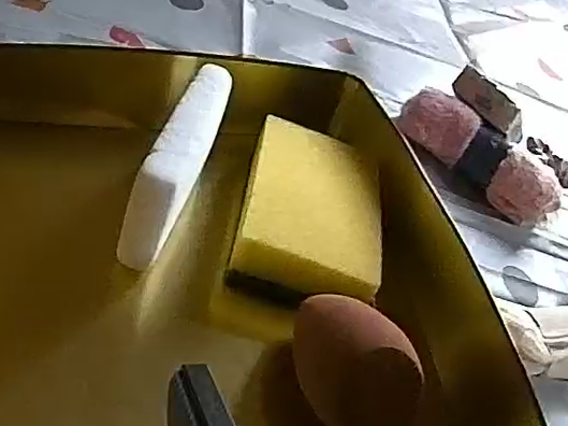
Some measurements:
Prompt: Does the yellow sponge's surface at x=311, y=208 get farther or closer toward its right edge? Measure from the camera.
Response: farther

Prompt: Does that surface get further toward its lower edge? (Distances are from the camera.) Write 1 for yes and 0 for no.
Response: 0

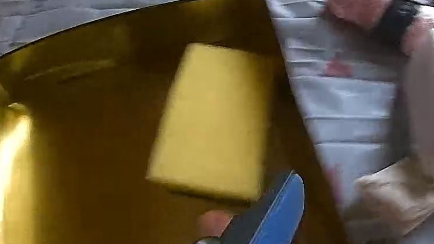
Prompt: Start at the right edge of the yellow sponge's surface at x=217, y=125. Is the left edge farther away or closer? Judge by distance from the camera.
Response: farther away

